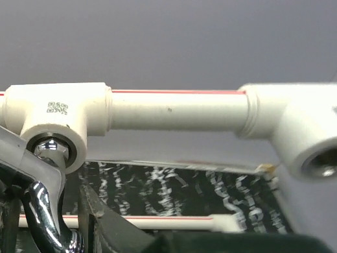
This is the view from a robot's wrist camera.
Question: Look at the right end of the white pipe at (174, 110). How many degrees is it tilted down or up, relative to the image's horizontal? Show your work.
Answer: Ends: right (247, 113); left (111, 108)
Result: 2° down

